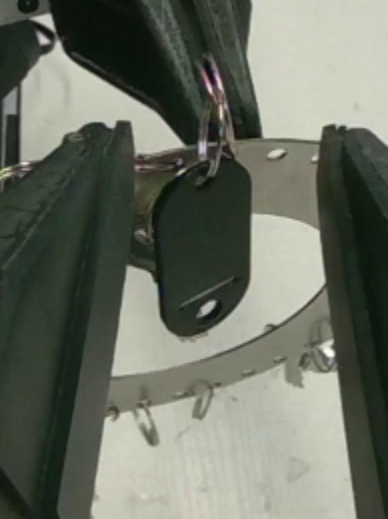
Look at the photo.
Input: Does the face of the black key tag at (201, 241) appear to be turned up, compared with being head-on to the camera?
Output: Nope
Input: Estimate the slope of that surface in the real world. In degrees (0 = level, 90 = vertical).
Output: 55°
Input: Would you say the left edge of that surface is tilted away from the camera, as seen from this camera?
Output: Nope
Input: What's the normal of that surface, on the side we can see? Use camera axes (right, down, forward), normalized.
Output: (0.59, 0.30, -0.75)
